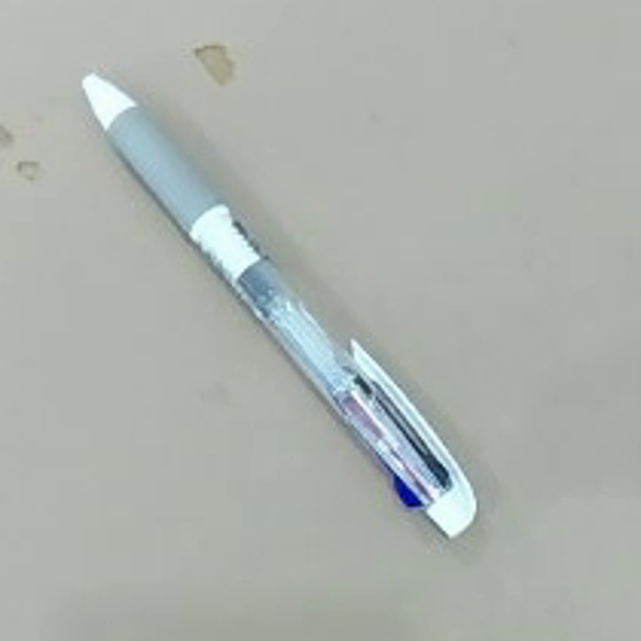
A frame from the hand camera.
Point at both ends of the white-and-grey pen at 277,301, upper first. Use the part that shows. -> 82,81 and 469,524
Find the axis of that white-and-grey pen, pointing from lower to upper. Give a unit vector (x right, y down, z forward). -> x=-0.64, y=-0.73, z=0.25
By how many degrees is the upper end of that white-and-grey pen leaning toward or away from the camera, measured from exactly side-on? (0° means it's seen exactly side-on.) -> 18 degrees away from the camera.
